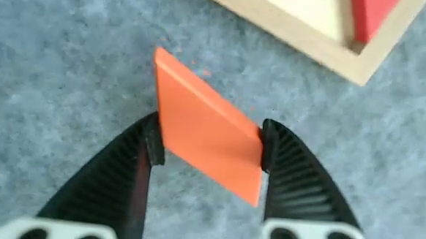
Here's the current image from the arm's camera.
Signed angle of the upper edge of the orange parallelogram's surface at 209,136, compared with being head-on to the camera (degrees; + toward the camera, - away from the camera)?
42

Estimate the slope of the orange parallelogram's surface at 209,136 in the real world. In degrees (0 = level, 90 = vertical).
14 degrees

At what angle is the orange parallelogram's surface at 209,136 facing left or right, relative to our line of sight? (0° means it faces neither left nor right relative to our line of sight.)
4 degrees left

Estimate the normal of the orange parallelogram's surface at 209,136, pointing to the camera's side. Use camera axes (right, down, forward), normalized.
(-0.04, 0.63, -0.78)

